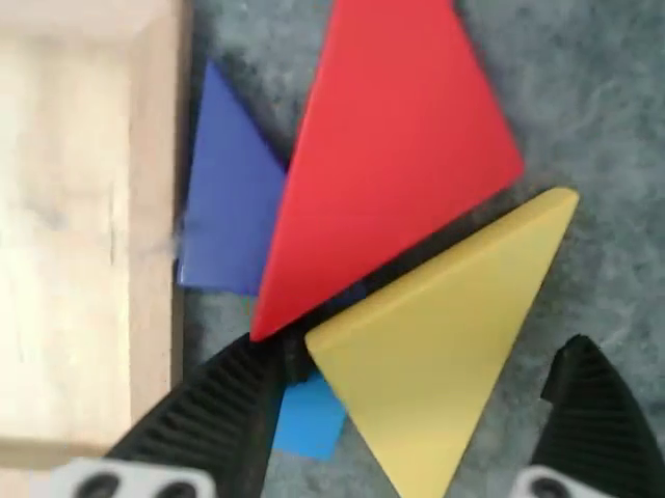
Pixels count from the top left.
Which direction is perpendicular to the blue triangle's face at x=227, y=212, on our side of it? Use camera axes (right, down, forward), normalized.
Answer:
x=0.05, y=0.24, z=-0.97
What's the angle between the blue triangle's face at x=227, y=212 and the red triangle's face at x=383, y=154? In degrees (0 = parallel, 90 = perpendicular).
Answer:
7 degrees
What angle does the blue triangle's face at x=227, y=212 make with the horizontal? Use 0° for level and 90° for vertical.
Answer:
2 degrees
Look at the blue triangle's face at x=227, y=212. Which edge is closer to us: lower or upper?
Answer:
Upper
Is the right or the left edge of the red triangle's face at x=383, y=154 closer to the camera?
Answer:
Left
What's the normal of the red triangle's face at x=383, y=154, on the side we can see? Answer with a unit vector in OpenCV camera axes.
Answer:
x=0.15, y=0.29, z=-0.94
